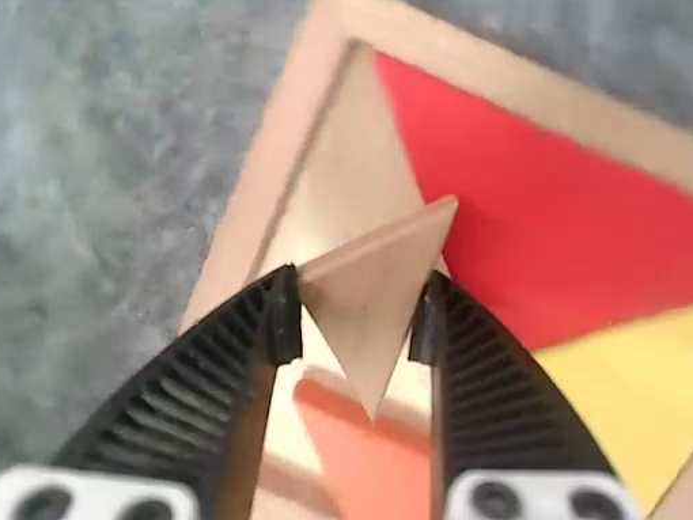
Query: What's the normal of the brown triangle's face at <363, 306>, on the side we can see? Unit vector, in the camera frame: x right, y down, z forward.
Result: x=-0.10, y=0.33, z=-0.94
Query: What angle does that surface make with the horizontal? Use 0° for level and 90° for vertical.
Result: 2 degrees
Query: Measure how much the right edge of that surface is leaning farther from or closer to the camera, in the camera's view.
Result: closer to the camera by 5 degrees
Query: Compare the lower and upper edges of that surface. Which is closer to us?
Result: the upper edge
